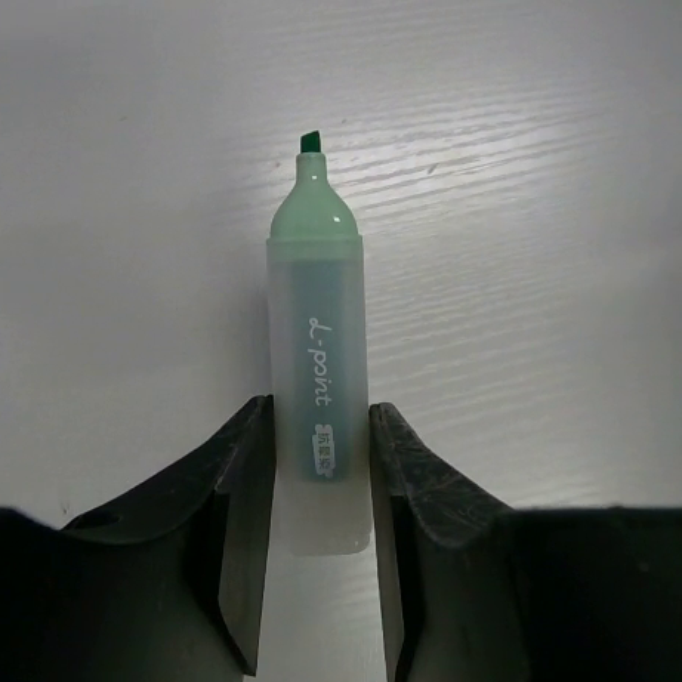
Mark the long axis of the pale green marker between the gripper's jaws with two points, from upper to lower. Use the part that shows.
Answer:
[310, 132] and [327, 552]
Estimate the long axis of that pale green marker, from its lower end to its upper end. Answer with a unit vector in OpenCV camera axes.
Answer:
[-0.04, -1.00, -0.04]
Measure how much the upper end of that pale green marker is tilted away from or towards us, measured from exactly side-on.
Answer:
2° towards.
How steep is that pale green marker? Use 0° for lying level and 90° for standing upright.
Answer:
4°.
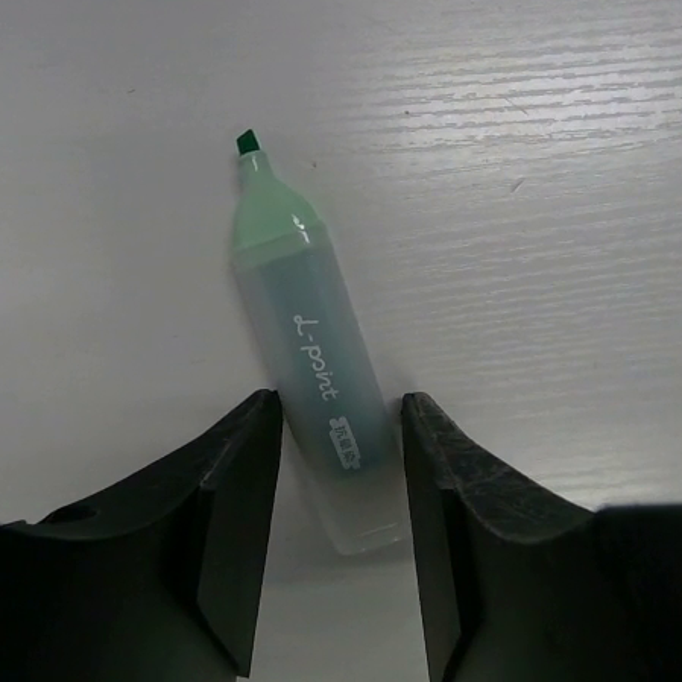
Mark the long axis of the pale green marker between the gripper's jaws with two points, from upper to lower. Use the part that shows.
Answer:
[244, 132] and [379, 546]
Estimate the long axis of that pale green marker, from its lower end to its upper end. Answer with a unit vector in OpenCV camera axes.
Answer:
[-0.31, -0.95, 0.00]
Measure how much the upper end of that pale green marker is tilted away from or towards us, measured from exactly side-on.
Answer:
1° away.
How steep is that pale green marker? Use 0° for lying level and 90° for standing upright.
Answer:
3°.
